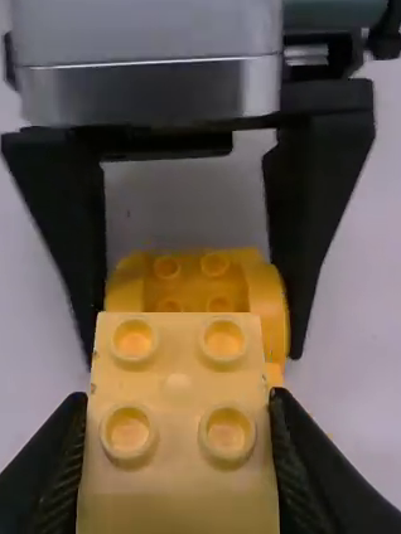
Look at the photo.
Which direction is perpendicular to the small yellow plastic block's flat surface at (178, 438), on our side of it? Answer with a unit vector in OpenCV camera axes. (0.07, -0.55, -0.84)
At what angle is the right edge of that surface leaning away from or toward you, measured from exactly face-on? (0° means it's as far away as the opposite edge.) Away from me by 2 deg.
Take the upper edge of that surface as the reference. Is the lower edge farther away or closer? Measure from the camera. Closer.
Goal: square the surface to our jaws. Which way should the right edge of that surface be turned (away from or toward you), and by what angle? Turn it toward me by 2 deg.
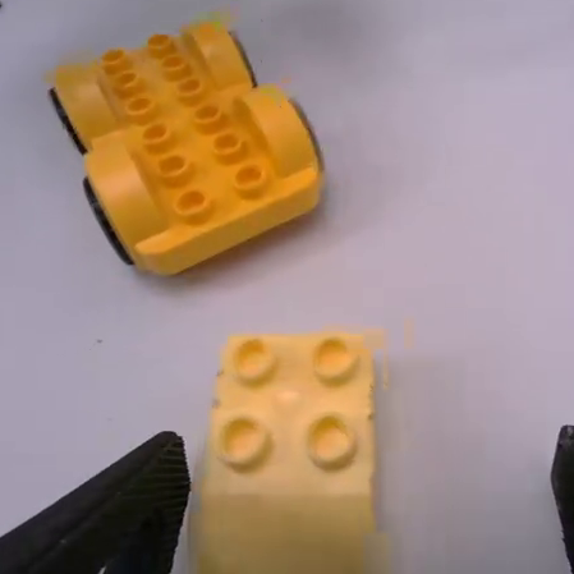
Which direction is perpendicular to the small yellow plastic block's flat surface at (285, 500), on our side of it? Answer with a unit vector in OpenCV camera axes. (-0.14, -0.44, -0.89)
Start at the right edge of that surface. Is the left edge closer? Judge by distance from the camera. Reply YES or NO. NO
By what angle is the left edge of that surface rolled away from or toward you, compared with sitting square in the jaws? Toward me by 1 deg.
